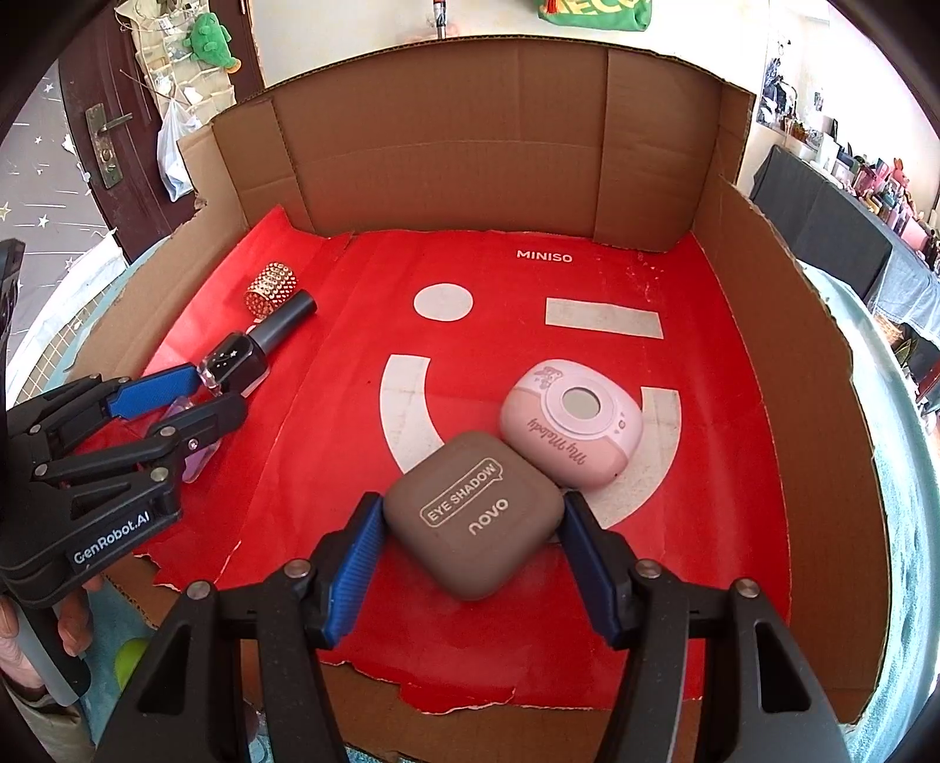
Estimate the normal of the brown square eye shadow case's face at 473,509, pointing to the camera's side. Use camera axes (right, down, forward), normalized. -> (-0.04, -0.69, -0.72)
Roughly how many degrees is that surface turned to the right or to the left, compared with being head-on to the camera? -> left by 2 degrees
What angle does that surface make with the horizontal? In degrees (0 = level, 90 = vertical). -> 7 degrees
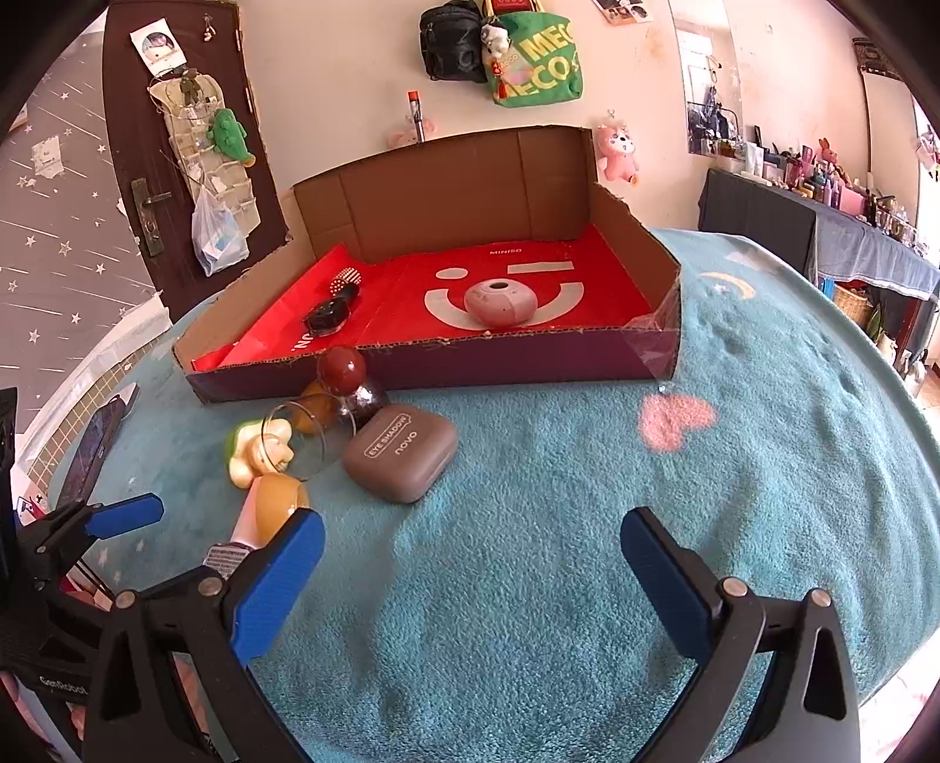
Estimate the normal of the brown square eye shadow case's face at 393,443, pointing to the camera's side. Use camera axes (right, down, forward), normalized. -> (-0.14, -0.76, -0.64)
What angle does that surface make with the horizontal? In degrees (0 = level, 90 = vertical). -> 2 degrees
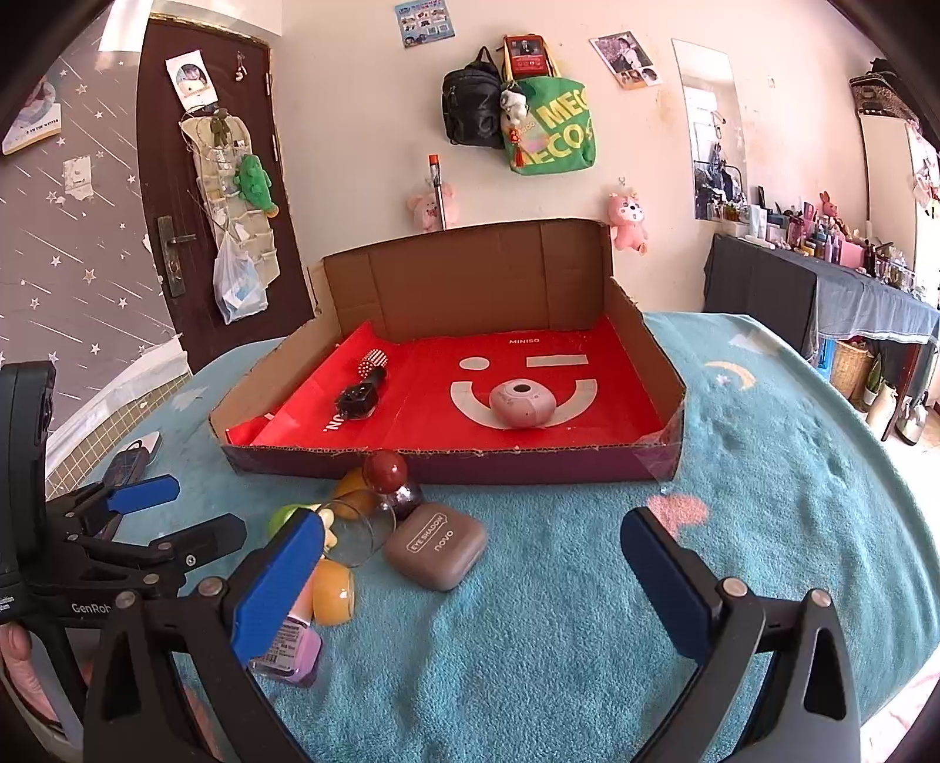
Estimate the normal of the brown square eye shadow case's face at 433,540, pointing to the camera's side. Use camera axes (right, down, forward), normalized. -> (-0.12, -0.86, -0.50)
